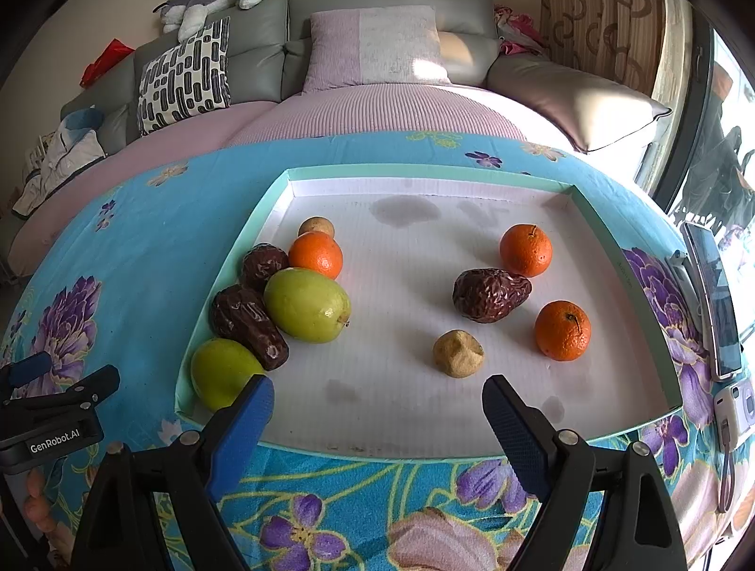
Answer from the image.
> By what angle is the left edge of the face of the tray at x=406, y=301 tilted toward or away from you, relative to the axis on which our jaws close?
3° away
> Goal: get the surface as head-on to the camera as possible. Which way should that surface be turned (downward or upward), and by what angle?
turn it 37° down
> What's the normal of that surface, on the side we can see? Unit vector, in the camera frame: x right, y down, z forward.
[-0.04, -0.64, -0.77]
